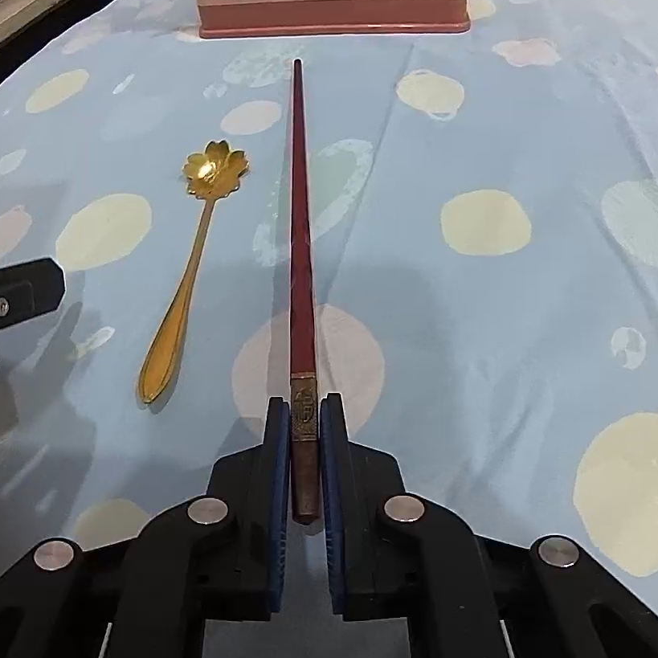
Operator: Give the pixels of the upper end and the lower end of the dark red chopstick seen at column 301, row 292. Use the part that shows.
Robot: column 296, row 59 and column 306, row 525
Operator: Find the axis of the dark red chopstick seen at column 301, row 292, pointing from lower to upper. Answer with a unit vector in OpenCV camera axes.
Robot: [-0.05, -0.81, 0.59]
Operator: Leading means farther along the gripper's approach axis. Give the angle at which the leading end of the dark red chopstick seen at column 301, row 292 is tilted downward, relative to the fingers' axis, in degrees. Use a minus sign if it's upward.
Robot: -34
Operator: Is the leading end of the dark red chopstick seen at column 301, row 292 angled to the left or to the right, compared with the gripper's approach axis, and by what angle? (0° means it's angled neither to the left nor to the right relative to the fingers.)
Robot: 2 degrees to the left
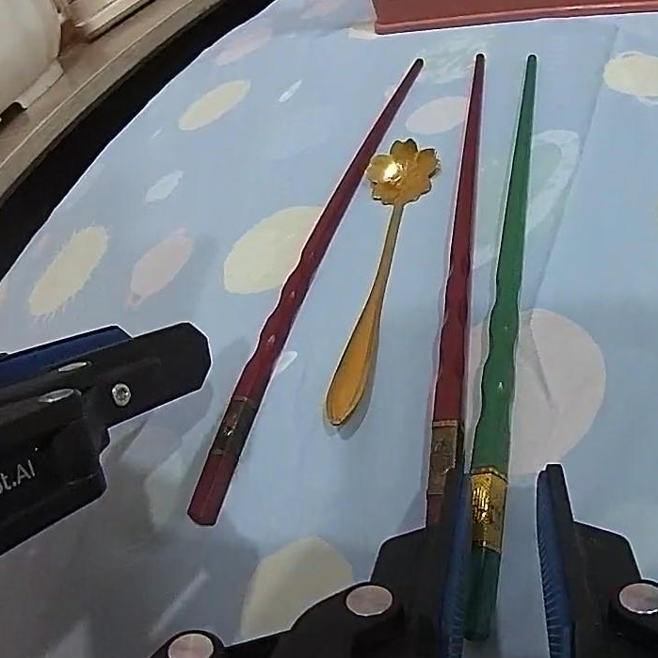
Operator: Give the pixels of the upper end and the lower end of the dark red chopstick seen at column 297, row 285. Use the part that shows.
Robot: column 422, row 59 and column 198, row 524
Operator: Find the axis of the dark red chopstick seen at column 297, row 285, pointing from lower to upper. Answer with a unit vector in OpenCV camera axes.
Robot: [0.33, -0.80, 0.50]
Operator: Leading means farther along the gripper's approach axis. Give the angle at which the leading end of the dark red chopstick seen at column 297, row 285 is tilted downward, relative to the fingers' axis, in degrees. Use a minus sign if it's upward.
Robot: -41
